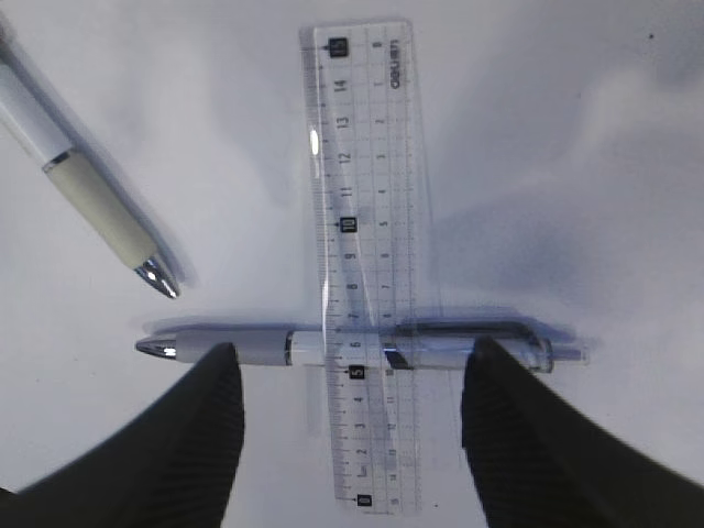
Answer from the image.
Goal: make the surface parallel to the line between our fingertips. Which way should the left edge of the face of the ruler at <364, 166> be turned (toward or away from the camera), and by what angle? Turn it 9 degrees toward the camera
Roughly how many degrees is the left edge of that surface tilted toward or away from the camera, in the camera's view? 7 degrees away from the camera
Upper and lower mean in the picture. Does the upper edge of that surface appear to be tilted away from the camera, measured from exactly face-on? Nope
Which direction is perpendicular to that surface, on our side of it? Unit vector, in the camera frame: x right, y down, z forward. (-0.13, 0.42, -0.90)
